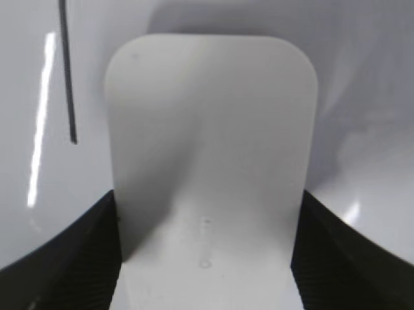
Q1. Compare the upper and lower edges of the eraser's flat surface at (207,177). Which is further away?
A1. Lower

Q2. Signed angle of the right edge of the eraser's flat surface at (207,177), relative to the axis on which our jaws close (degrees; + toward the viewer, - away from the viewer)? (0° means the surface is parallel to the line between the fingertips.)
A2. 3

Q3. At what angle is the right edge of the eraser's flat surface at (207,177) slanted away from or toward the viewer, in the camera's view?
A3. 1 deg toward

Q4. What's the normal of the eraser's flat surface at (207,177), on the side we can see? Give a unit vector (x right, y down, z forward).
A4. [-0.02, 0.39, -0.92]

